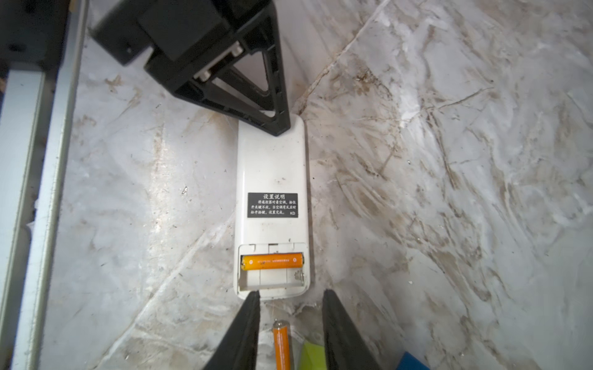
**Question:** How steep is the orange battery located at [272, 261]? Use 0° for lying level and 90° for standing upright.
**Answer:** 3 deg.

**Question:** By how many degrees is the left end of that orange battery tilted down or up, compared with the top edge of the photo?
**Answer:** Down by 3 deg.

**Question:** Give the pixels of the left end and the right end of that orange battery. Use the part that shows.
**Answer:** [241, 263] and [303, 259]

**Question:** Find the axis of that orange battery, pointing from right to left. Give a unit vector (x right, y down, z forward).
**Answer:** (-0.99, 0.01, -0.17)

